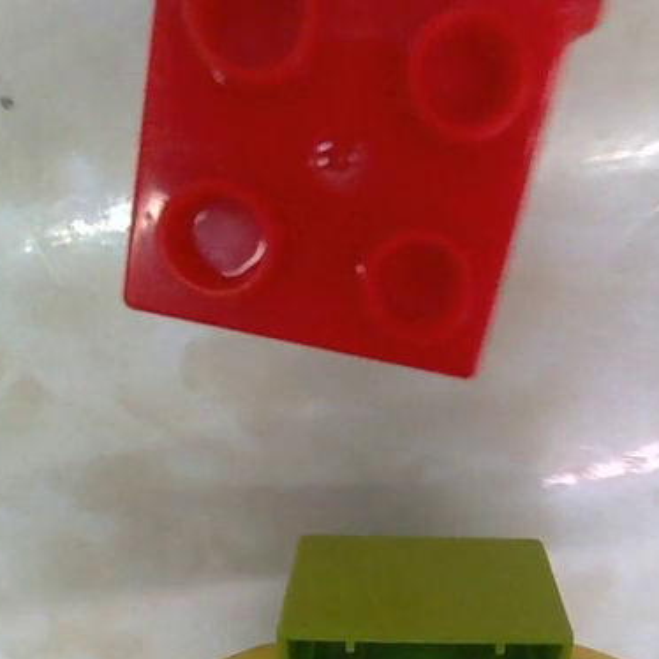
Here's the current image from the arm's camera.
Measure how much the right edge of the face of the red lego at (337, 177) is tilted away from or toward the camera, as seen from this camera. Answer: toward the camera by 3°
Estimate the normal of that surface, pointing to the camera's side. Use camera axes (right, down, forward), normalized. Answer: [-0.07, 0.23, -0.97]
